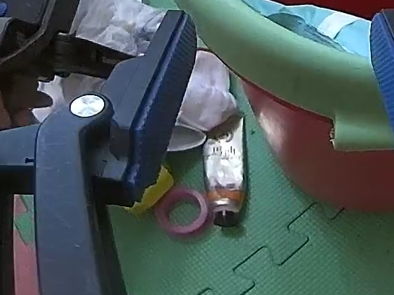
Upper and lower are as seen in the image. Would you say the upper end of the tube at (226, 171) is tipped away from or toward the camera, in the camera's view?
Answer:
Away from the camera
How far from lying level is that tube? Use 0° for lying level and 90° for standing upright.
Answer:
7°
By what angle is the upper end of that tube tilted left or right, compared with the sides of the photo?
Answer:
0°
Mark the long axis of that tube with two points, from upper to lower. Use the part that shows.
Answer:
(226, 115) and (226, 227)
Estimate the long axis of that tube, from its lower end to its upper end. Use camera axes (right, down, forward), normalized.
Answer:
x=0.07, y=-0.86, z=0.51
